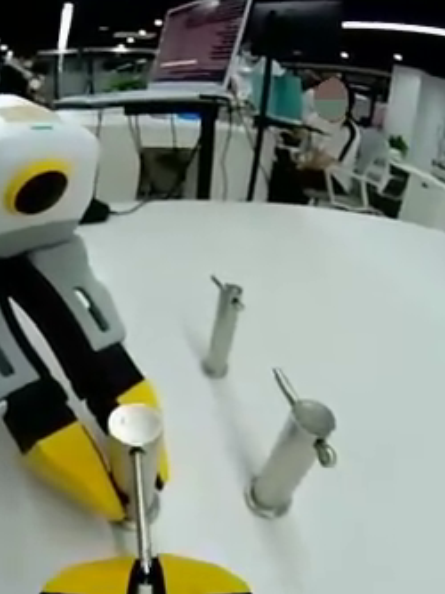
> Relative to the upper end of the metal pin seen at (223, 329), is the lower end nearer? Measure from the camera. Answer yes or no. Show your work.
Ends: lower (212, 376); upper (234, 281)
Axis, upper to lower (right, down, forward): (-0.18, 0.85, 0.49)
Result: no
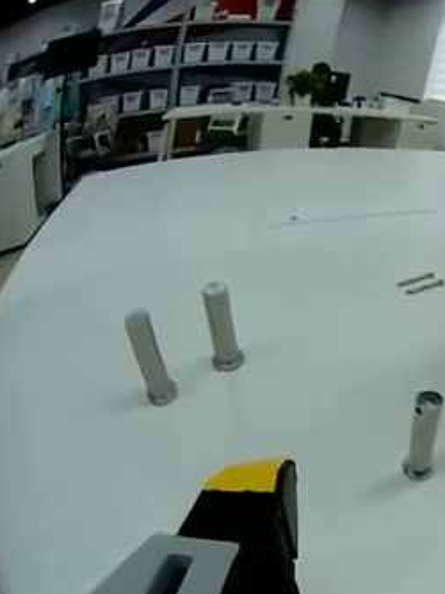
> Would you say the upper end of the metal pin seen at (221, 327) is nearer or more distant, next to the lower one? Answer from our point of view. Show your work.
Ends: upper (214, 282); lower (230, 371)
Axis, lower to upper (right, down, forward): (-0.14, -0.86, -0.48)
Result: nearer
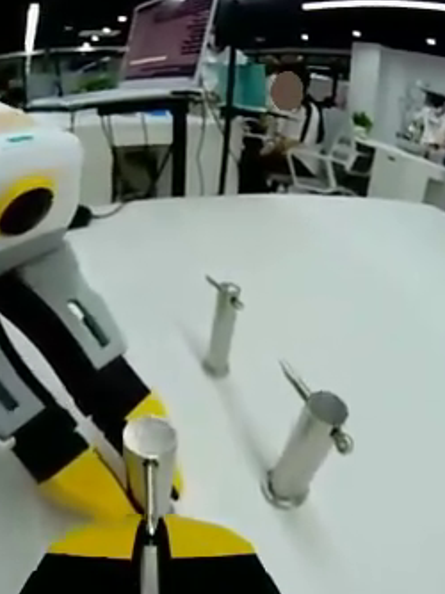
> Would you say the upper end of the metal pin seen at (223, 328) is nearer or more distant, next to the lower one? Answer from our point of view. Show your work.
Ends: upper (231, 280); lower (213, 376)
Axis, lower to upper (right, down, forward): (0.15, -0.86, -0.49)
Result: nearer
